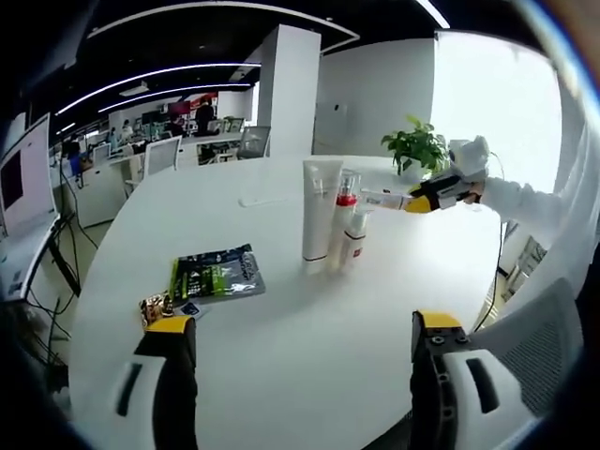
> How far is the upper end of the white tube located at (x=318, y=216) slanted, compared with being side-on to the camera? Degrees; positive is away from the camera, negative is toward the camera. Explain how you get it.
Ends: upper (x=324, y=159); lower (x=312, y=273)
Axis, lower to upper (right, down, forward): x=0.05, y=-0.88, z=-0.47
Result: -28
